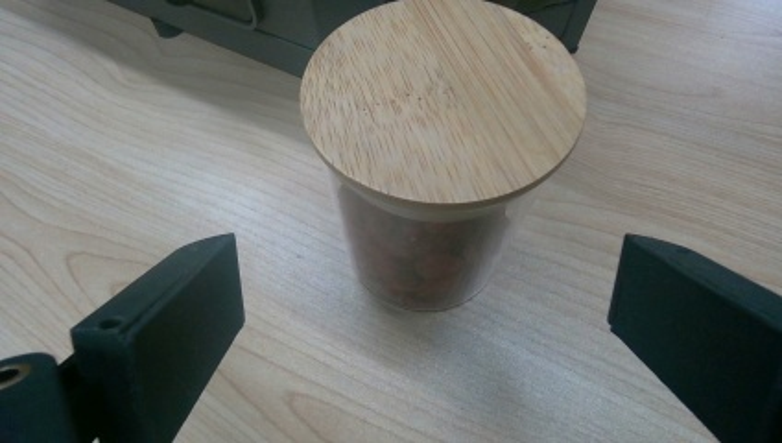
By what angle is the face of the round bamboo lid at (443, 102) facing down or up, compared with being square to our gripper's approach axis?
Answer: 45 degrees up
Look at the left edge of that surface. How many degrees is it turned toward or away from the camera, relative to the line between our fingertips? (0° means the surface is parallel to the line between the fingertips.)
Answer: 3 degrees away from the camera
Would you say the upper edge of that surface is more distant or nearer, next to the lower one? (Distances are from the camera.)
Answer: more distant
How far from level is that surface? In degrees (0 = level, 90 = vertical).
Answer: 1 degree
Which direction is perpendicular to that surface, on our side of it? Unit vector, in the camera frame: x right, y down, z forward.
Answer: x=-0.04, y=-0.46, z=-0.89
